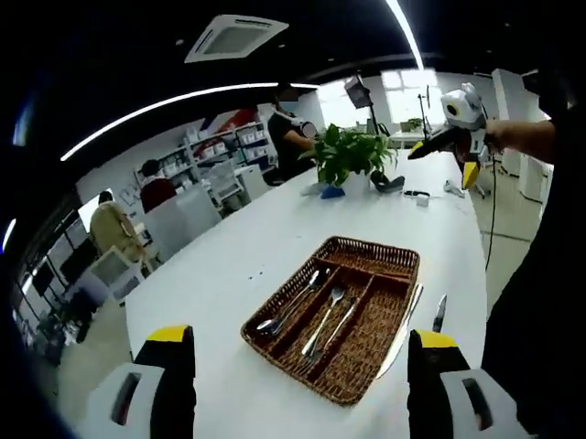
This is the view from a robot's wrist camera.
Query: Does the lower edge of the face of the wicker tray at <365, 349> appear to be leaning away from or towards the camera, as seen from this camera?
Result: Towards
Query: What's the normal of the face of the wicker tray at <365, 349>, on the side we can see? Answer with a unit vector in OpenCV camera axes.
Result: x=-0.26, y=-0.87, z=-0.43
